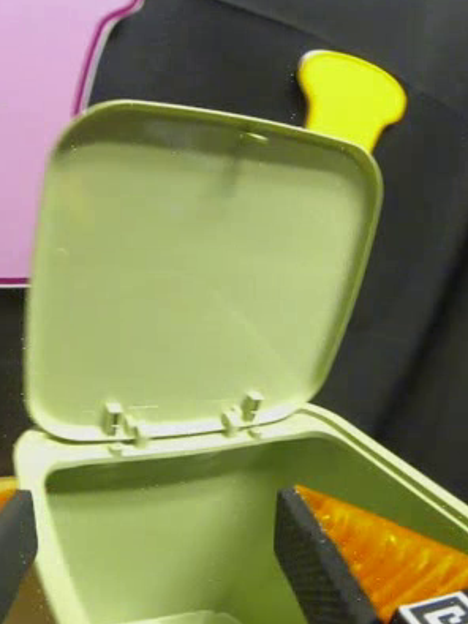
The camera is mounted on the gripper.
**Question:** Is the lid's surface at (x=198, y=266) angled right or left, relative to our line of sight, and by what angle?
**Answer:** 30° right

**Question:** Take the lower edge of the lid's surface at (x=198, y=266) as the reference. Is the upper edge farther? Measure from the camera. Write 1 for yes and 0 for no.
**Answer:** 0

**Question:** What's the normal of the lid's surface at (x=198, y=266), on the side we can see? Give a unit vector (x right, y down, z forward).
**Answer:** (0.52, 0.42, -0.75)

